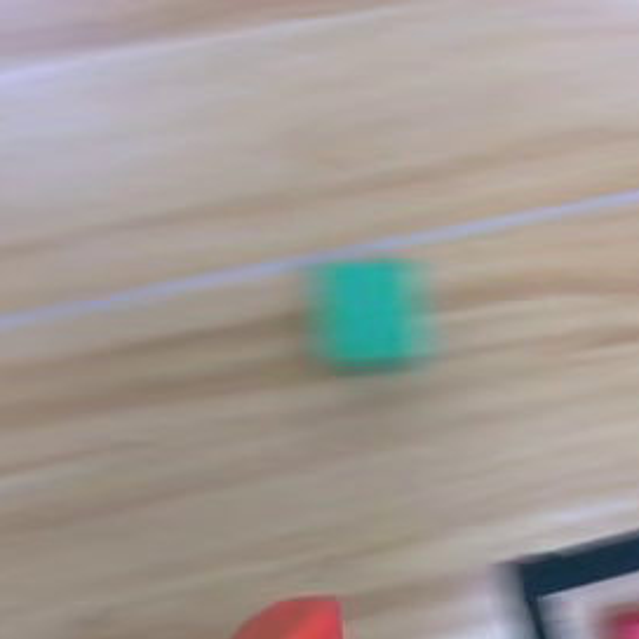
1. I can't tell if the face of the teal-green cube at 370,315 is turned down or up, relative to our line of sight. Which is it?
Up.
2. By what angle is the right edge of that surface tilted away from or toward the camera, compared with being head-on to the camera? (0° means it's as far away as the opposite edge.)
5 degrees toward the camera.
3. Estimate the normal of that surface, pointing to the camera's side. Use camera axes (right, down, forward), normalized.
(-0.13, -0.19, -0.97)
